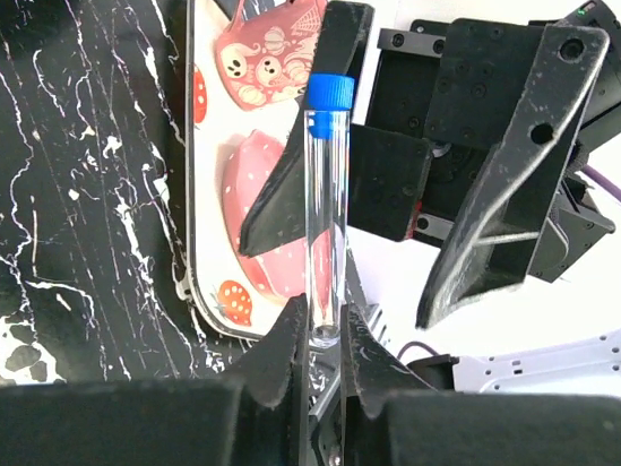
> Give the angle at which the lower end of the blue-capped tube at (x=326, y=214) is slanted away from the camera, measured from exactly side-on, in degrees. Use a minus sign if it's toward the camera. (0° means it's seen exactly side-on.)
17
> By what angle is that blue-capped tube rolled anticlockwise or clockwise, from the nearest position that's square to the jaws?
0 degrees
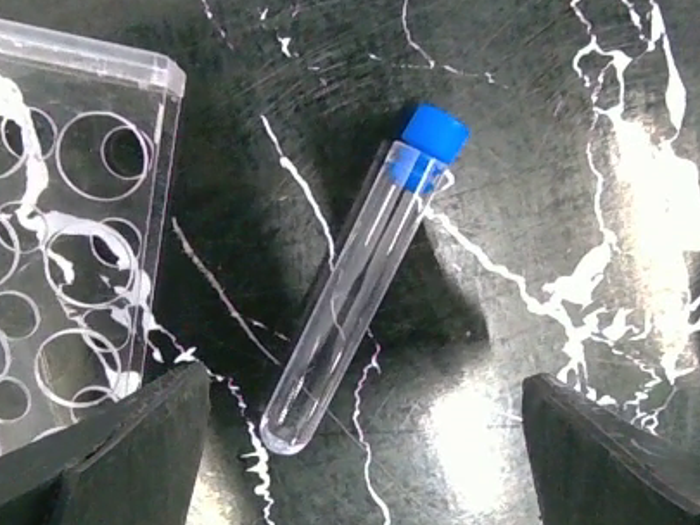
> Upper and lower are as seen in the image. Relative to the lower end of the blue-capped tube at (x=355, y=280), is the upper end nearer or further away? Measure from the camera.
nearer
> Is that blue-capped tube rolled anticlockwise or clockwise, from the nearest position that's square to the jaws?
clockwise
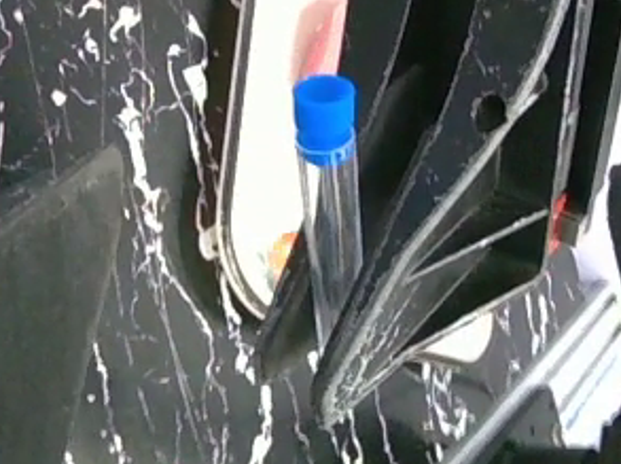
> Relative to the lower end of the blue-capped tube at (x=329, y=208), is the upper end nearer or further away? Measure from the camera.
nearer
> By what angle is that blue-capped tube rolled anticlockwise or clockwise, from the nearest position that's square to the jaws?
0 degrees
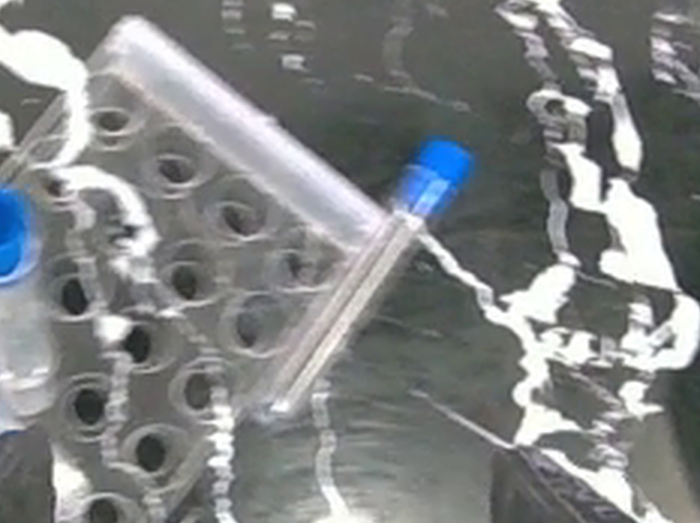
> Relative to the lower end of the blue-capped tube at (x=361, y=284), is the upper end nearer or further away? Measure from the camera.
further away
